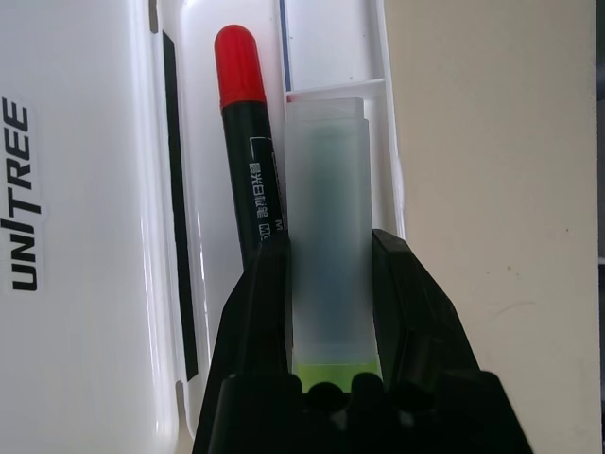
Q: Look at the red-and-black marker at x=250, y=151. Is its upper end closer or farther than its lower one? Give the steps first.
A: Ends: upper x=230, y=25; lower x=267, y=262
Axis, lower to upper (right, down, forward): (-0.16, -0.98, 0.09)
Result: farther
